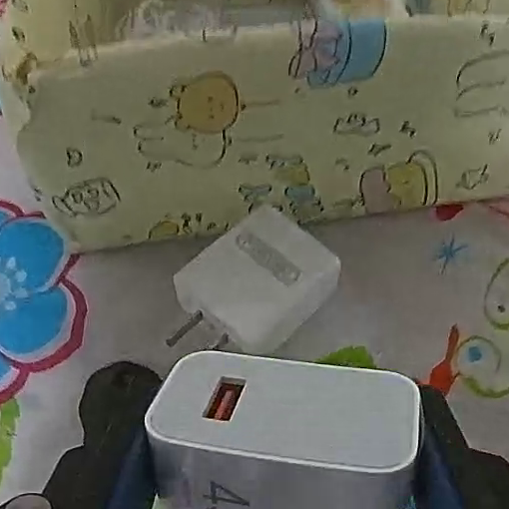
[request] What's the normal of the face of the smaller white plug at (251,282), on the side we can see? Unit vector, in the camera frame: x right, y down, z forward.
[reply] (-0.02, -0.51, -0.86)
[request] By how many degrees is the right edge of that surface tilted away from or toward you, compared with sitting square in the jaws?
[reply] 0°
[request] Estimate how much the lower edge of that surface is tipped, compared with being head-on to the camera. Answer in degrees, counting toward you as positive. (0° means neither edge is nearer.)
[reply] 28
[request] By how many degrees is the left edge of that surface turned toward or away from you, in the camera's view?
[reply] away by 2°
